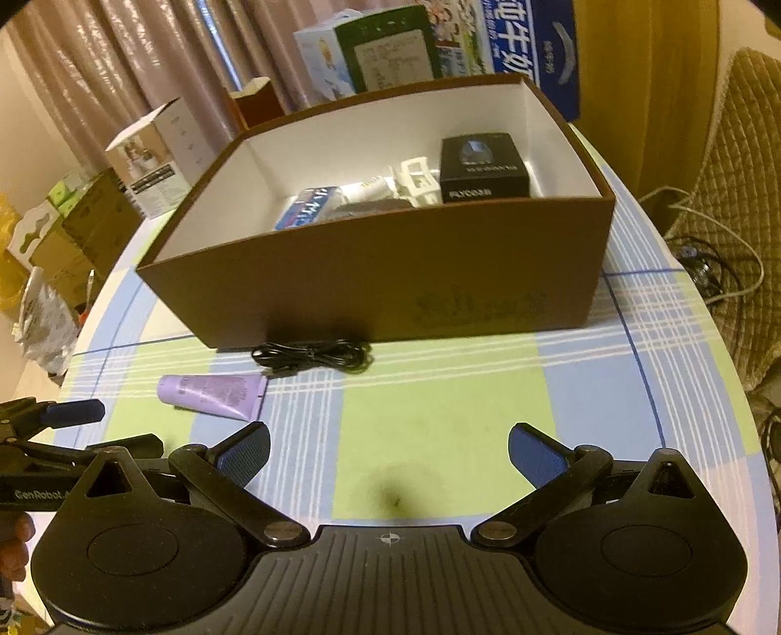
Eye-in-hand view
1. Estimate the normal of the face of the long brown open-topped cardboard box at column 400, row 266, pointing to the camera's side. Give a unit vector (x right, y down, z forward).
x=-0.09, y=0.80, z=-0.59
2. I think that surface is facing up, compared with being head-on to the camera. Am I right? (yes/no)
no
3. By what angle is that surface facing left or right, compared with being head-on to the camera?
6° left
